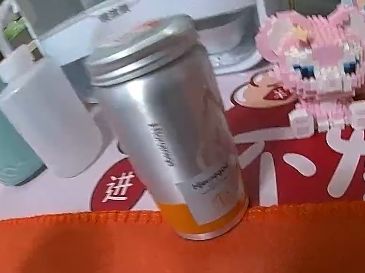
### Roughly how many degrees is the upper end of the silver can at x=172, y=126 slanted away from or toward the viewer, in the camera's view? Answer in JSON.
{"direction": "toward", "degrees": 29}

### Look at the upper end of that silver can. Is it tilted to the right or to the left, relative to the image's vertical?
Left.

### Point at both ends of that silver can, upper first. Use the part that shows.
x=128, y=20 and x=221, y=233

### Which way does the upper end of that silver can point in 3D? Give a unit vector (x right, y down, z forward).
x=-0.35, y=-0.82, z=-0.46

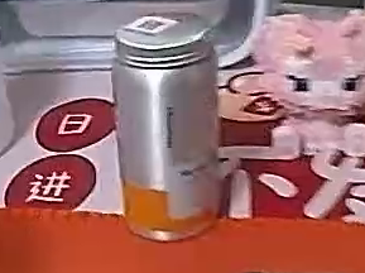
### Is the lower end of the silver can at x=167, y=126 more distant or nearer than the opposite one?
More distant.

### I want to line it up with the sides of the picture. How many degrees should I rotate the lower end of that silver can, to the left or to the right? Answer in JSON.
{"turn": "left", "degrees": 2}

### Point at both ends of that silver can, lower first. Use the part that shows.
x=172, y=239 and x=164, y=14

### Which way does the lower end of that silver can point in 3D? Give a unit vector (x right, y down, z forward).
x=0.04, y=0.90, z=0.44

